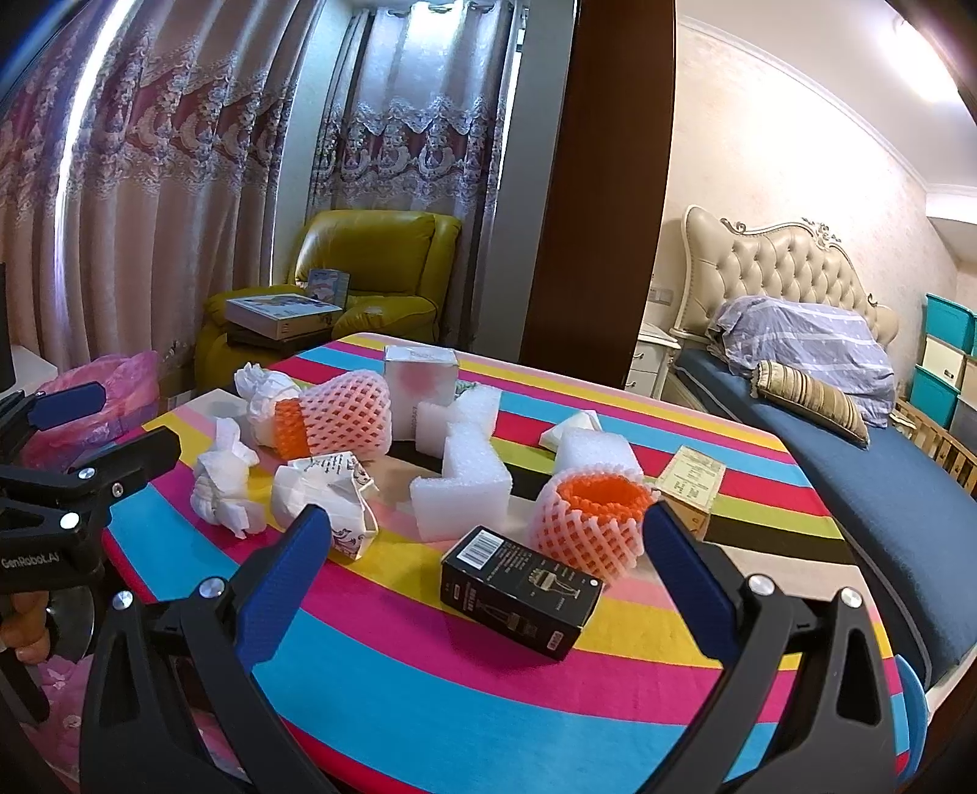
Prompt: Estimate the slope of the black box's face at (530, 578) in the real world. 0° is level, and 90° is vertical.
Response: 0°

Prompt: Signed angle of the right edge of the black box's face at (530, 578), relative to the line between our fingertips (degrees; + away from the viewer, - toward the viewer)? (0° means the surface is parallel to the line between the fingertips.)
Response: 7

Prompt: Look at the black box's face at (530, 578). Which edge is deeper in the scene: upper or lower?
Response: upper

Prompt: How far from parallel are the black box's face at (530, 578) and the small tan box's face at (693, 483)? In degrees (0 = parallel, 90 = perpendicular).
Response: 1°

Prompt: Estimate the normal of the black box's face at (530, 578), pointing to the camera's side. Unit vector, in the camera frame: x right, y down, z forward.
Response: (0.13, -0.90, -0.42)

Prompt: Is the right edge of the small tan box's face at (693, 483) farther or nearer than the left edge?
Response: farther

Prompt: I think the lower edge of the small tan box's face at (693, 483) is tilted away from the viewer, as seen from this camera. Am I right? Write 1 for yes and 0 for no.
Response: 0

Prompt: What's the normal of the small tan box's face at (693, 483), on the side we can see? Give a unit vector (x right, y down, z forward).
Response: (0.15, -0.90, -0.41)

